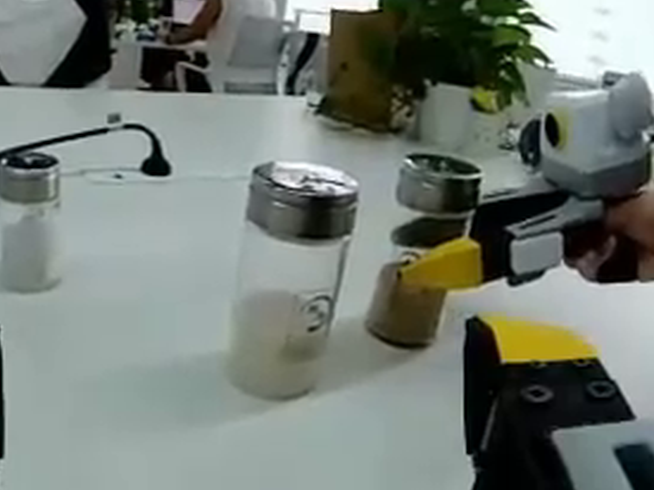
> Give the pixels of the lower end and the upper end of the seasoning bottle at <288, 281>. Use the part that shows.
<265, 397> and <307, 164>
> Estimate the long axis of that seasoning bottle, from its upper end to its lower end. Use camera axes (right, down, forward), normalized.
[-0.16, 0.91, 0.38]
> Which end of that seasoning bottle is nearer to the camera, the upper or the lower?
the upper end
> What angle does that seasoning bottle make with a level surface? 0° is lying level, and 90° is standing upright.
89°
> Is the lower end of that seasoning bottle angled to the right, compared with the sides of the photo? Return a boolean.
false
